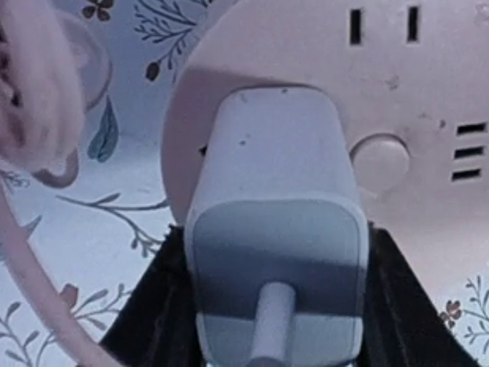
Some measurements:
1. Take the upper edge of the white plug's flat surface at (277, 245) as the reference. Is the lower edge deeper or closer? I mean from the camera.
deeper
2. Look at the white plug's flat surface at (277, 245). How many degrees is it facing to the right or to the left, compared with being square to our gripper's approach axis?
right by 1°
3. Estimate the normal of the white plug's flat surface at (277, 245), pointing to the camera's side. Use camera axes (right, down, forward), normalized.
[-0.05, 0.49, -0.87]
